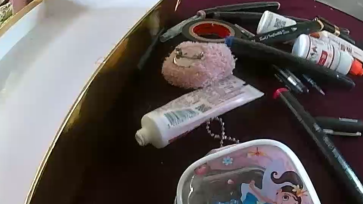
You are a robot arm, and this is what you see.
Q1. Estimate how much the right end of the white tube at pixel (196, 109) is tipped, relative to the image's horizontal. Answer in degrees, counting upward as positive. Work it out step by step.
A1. Ends: right (258, 81); left (136, 141)
Result: 26

